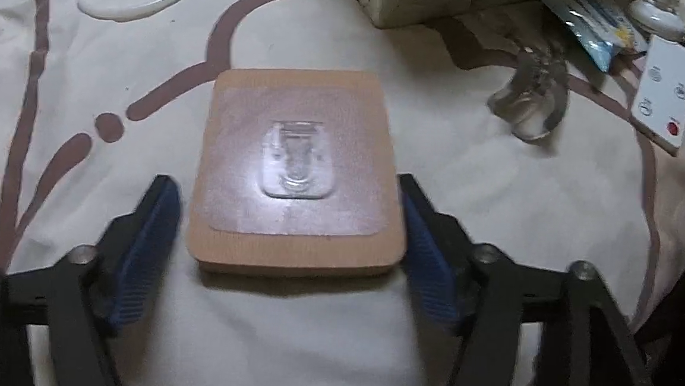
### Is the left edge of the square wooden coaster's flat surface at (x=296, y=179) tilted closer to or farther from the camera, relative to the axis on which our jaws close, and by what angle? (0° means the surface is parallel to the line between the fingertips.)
3 deg farther

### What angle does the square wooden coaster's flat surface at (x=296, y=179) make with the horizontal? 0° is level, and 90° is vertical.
2 deg

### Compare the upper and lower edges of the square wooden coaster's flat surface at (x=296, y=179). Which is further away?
upper

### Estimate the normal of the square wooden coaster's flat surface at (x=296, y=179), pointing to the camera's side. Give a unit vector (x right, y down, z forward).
x=0.11, y=-0.40, z=-0.91

